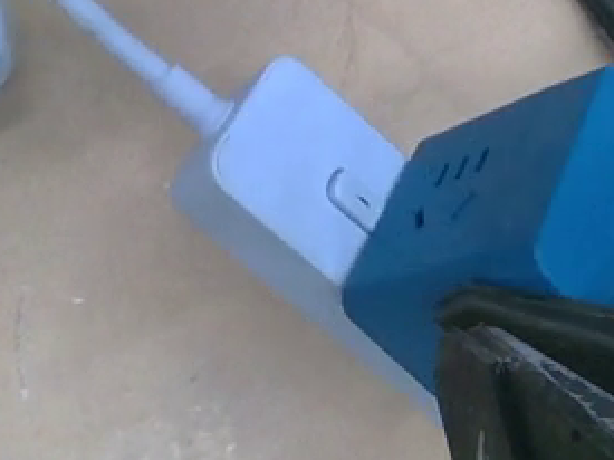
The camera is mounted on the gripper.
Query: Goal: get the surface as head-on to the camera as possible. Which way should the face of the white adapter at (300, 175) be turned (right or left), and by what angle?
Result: turn it left by 27°
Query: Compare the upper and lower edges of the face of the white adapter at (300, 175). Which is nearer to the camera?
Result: lower
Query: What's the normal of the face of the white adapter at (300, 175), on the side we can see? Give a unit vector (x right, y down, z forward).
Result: x=0.45, y=-0.19, z=-0.87
